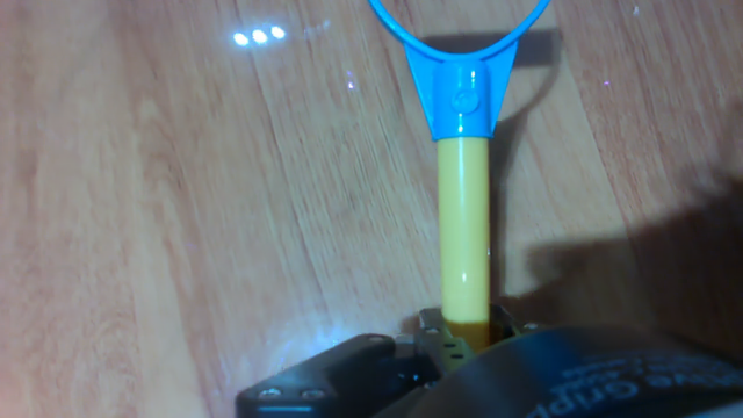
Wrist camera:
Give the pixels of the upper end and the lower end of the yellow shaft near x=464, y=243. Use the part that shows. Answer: x=464, y=137 and x=465, y=352
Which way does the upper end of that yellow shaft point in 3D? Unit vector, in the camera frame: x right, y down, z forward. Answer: (0.00, -1.00, 0.02)
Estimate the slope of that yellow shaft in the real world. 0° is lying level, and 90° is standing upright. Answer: 12 degrees
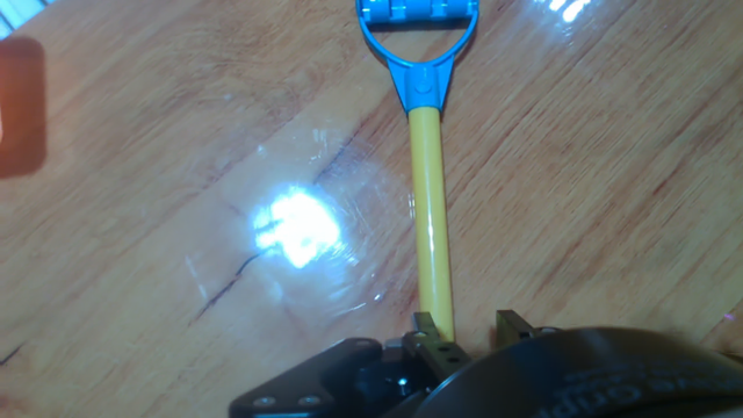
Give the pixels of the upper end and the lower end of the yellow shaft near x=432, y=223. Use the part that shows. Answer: x=423, y=107 and x=440, y=341
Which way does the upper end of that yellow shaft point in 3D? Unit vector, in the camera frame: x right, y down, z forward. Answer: (-0.06, -0.99, 0.11)
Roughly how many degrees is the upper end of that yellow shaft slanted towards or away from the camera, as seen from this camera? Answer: 4 degrees away from the camera
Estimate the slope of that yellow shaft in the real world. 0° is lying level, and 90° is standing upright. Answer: 2 degrees
